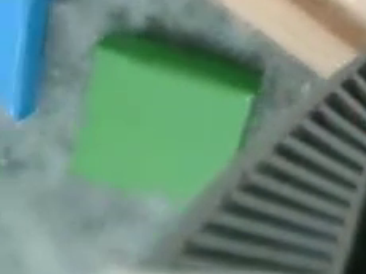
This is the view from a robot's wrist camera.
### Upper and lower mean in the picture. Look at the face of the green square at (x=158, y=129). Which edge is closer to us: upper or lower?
the upper edge

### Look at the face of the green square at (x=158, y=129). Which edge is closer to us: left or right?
the right edge

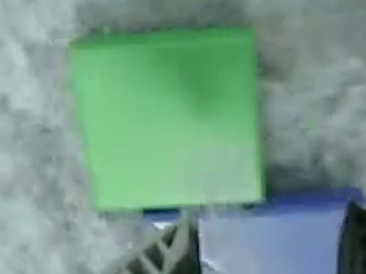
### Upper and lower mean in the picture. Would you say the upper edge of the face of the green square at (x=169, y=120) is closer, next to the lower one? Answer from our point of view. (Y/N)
Y

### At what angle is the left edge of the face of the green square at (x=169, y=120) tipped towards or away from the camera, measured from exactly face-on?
7 degrees away from the camera

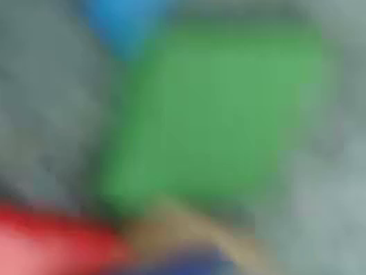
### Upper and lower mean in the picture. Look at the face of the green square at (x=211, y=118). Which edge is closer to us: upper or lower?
the upper edge

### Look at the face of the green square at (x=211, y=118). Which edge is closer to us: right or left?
the left edge

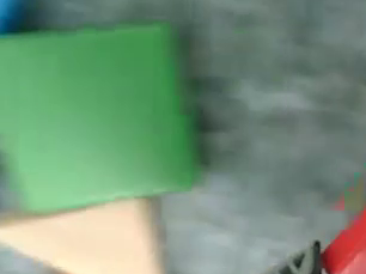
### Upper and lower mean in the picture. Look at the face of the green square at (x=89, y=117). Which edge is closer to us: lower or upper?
the upper edge

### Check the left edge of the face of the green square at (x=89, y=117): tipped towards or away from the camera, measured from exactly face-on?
away from the camera

